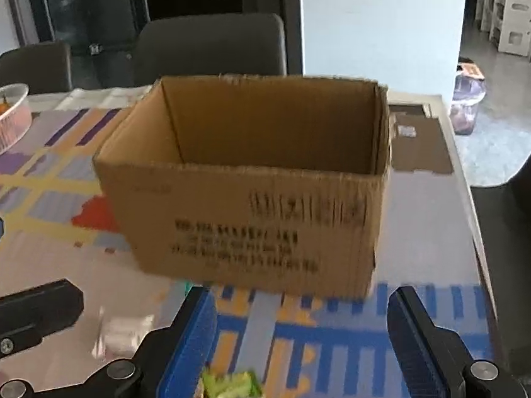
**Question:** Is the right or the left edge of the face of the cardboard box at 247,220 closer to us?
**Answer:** The right edge

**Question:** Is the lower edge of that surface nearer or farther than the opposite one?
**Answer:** Farther

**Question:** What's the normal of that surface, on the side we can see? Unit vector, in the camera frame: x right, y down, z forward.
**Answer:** (-0.23, 0.69, -0.69)

